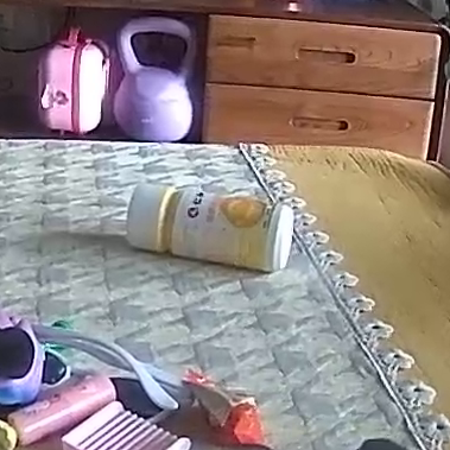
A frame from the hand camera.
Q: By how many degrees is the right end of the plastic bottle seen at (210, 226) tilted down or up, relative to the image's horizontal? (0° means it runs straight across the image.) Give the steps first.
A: Ends: right (293, 240); left (127, 213)
Result: 9° down
